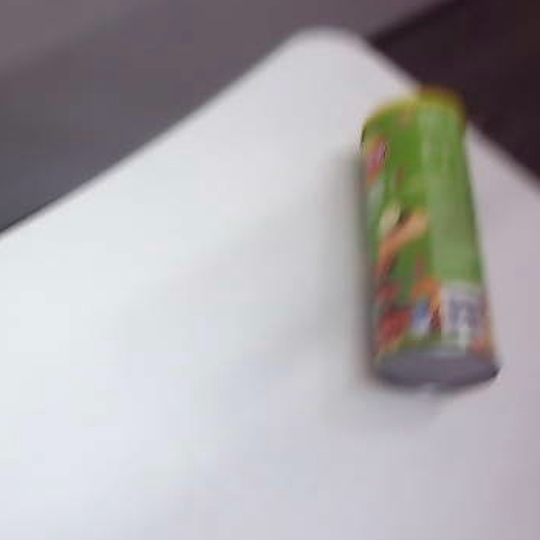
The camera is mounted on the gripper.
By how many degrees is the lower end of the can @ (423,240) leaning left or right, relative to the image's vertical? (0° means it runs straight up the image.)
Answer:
right by 6 deg
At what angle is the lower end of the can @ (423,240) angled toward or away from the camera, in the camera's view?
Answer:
toward the camera by 37 deg
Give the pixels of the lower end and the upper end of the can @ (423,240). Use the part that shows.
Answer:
(437,386) and (408,92)
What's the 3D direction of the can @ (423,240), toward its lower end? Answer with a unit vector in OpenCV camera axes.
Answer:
[-0.02, 0.83, -0.56]
